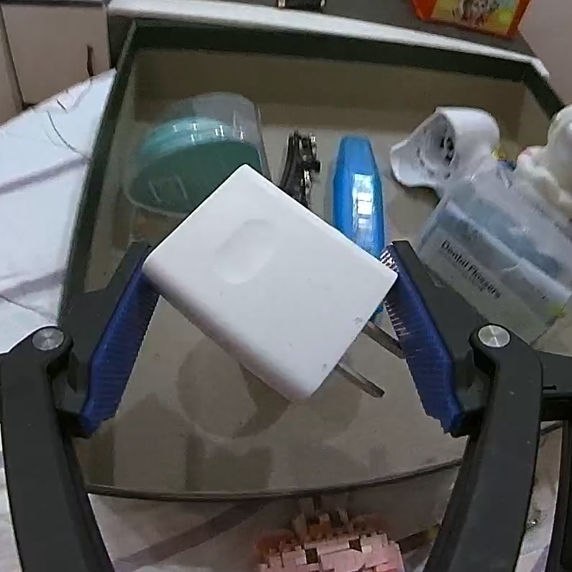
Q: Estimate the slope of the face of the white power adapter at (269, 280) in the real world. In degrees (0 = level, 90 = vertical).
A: 9°
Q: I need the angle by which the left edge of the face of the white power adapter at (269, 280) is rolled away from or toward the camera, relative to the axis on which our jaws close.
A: 0°
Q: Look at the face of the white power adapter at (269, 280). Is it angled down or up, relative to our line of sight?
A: up
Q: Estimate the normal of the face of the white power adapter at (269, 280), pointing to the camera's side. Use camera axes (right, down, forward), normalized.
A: x=0.06, y=-0.34, z=-0.94
